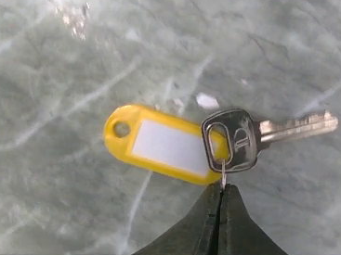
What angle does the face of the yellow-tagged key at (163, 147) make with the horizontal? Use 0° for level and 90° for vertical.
3°
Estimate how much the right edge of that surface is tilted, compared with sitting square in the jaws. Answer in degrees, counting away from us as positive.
8
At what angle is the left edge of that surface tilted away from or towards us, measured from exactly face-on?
3° away
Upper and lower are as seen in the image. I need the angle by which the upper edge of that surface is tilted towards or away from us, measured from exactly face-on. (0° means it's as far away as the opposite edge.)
23° towards
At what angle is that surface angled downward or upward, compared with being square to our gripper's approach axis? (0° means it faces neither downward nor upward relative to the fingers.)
27° up
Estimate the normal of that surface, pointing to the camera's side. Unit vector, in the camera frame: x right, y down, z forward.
x=-0.04, y=0.34, z=-0.94
